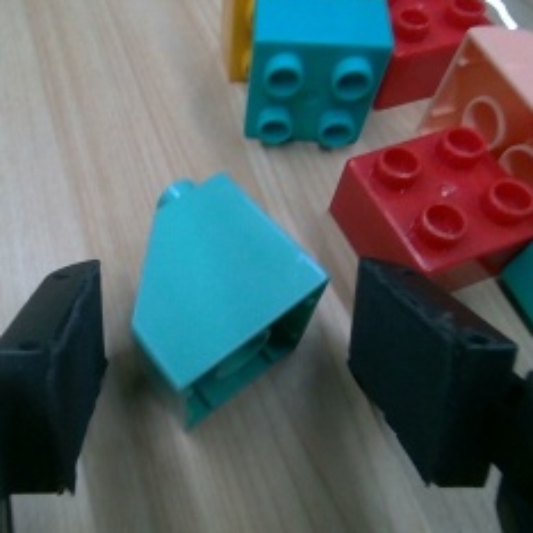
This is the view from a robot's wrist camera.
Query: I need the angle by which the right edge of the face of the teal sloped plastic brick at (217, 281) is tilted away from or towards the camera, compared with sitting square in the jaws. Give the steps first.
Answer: Normal (right, down, forward): x=0.10, y=-0.48, z=-0.87
Line between the fingertips: x=0.99, y=0.00, z=0.16
Result: 3 deg towards.
